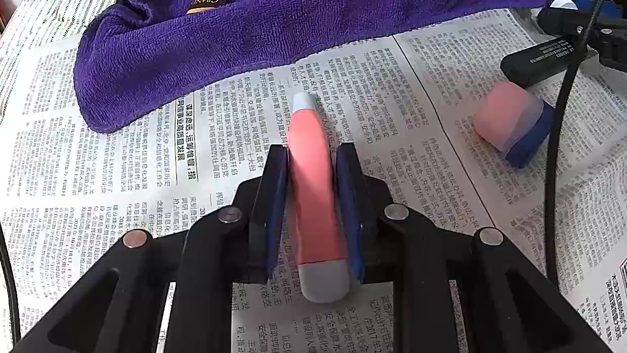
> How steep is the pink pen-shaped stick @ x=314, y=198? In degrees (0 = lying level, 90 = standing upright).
1 deg
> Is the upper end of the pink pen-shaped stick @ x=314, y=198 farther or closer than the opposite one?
farther
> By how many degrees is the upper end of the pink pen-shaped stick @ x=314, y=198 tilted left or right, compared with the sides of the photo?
left by 6 deg
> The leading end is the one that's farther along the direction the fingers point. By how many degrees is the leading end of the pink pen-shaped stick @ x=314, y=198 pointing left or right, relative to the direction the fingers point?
left by 6 deg
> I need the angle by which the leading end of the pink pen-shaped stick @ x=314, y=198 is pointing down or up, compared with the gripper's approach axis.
up by 33 deg
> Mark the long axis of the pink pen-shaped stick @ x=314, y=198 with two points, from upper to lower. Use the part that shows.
x=303, y=92 and x=326, y=302
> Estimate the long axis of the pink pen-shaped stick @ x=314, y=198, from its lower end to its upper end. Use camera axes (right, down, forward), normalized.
[-0.10, -0.92, 0.39]
